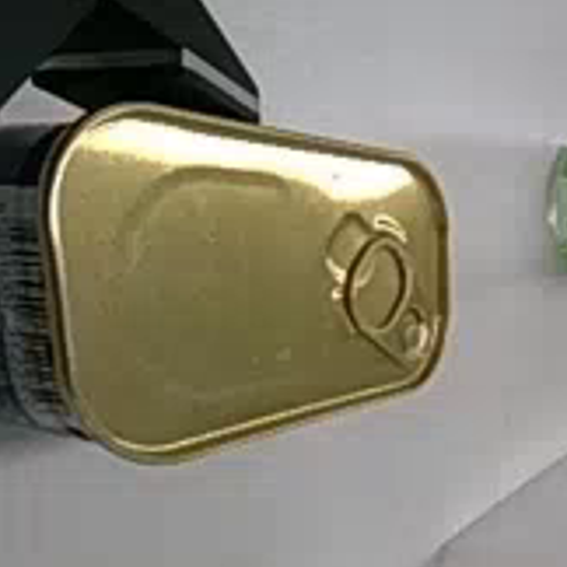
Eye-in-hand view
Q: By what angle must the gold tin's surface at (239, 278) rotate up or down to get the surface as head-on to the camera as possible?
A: Turn it 1 deg up.
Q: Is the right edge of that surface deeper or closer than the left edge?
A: Deeper.
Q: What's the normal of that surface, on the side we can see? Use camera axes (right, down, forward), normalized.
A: x=0.73, y=0.02, z=-0.69
